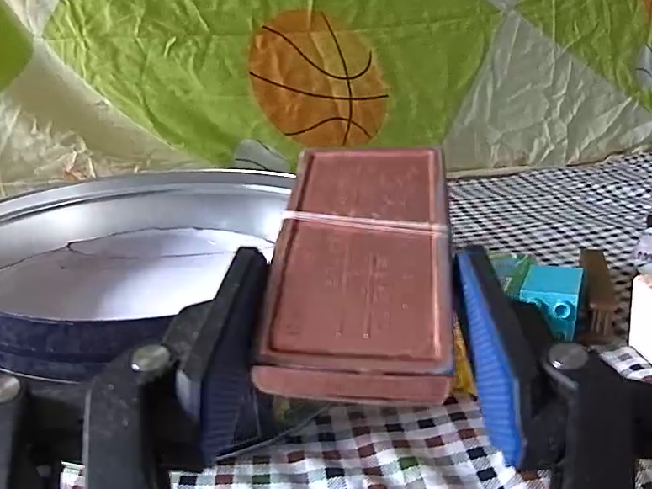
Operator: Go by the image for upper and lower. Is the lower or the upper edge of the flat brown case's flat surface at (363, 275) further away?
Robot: Upper.
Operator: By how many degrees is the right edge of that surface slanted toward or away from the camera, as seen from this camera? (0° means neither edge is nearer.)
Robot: Toward by 1 degree.
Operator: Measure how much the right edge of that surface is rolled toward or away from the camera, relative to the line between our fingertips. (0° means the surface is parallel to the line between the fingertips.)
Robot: Toward by 2 degrees.
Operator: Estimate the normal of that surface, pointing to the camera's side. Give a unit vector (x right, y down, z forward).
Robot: (-0.07, -0.65, -0.75)
